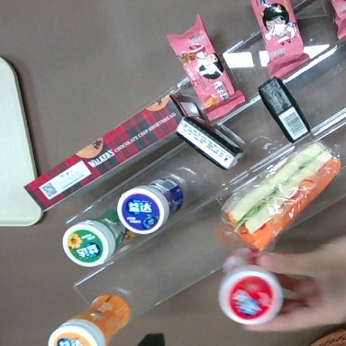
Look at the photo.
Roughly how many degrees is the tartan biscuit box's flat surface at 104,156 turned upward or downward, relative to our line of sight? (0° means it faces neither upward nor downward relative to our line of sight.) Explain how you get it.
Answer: Normal (right, down, forward): [-0.32, 0.17, -0.93]
Result: downward by 9°
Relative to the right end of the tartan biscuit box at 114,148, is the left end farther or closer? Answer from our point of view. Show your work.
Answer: Ends: left 34,201; right 185,101
Axis, right to left (right, down, forward): [-0.78, 0.51, 0.36]
Result: farther
